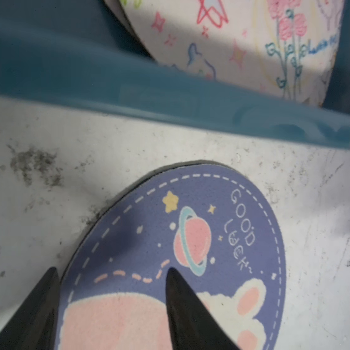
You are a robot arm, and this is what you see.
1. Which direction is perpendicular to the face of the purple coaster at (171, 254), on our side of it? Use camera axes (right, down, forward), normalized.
[0.59, 0.11, -0.80]
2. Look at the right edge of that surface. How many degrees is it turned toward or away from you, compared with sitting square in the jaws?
21 degrees away from me
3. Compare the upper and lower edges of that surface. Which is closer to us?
the upper edge
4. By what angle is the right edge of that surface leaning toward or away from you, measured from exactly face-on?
38 degrees away from me
